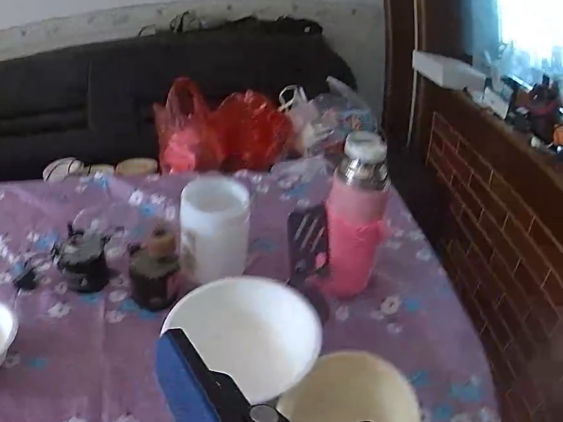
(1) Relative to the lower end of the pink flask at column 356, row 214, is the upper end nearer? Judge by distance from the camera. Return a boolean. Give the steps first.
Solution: Ends: upper column 362, row 129; lower column 342, row 298
Axis, lower to upper (right, down, forward): x=0.06, y=-0.93, z=-0.36
Result: True
